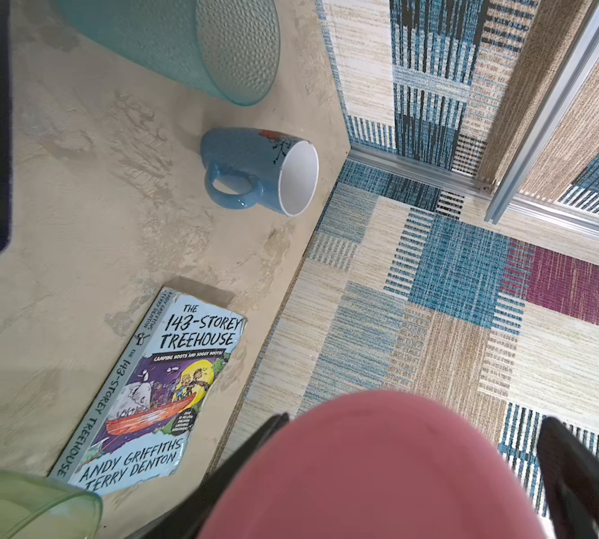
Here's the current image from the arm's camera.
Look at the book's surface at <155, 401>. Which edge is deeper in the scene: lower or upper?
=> Lower
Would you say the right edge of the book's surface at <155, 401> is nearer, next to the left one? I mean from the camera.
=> No
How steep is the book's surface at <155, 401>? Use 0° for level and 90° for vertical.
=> 5°
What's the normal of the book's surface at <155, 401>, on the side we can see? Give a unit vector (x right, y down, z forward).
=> [0.83, 0.28, -0.48]
